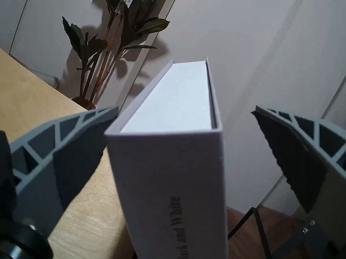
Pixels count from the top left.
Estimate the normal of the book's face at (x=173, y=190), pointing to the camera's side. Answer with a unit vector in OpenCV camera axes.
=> [-0.11, 0.46, -0.88]
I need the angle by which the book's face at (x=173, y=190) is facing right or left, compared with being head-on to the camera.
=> 8° left
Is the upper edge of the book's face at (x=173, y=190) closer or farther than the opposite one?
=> Closer
